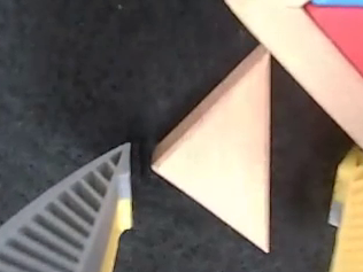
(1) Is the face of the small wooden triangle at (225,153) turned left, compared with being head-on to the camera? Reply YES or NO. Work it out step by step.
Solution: Normal (right, down, forward): [0.08, 0.53, -0.84]
Result: NO
